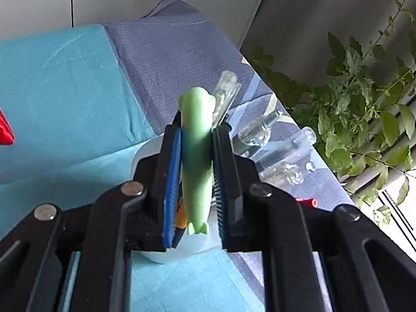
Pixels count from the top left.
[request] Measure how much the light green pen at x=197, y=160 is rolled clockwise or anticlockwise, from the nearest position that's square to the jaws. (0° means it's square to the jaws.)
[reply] 2 degrees anticlockwise.
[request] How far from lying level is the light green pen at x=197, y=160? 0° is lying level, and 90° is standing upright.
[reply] 36 degrees.
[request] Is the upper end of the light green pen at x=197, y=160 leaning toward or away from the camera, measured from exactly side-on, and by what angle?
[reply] 12 degrees toward the camera.
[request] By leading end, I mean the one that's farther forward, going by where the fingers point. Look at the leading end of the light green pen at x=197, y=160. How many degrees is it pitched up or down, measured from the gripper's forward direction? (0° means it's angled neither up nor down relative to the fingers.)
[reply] 66 degrees up.
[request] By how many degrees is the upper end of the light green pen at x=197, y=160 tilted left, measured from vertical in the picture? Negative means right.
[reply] 1
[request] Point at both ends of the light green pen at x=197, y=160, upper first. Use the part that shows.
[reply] x=195, y=87 and x=198, y=233
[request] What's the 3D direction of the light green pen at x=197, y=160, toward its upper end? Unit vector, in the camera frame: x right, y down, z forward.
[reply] (-0.02, -0.98, -0.18)
